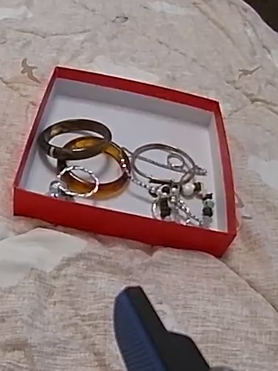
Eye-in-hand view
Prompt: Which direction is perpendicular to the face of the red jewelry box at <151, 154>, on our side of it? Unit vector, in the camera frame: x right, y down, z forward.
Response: [0.24, -0.67, -0.70]

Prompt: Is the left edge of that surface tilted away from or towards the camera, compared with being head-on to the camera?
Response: towards

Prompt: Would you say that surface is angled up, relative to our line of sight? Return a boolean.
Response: true

